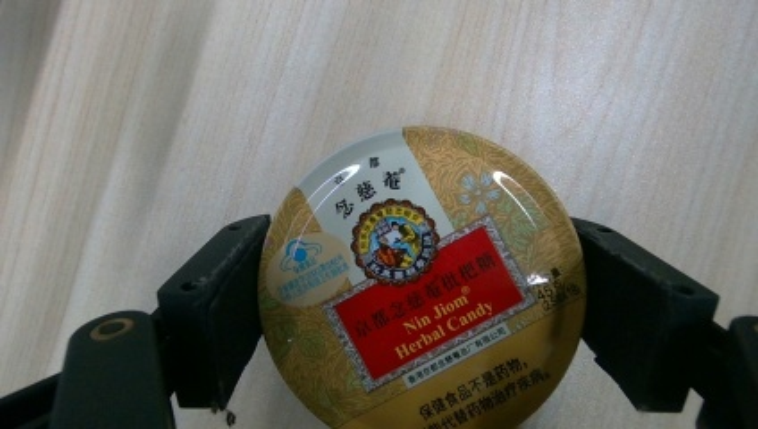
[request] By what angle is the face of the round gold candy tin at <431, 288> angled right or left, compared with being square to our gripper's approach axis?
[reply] 1° left.
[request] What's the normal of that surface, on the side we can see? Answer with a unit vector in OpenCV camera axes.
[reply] (-0.02, -0.01, -1.00)
